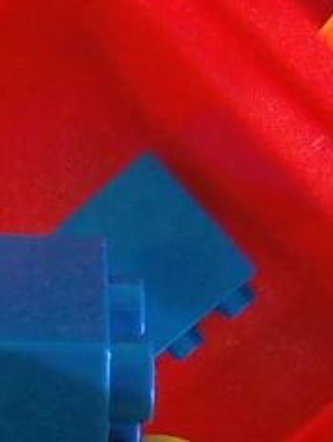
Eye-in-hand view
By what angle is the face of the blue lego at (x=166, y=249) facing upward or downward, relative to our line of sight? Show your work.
Normal (right, down, forward): (0.00, -0.08, -1.00)
Result: Up by 2°.

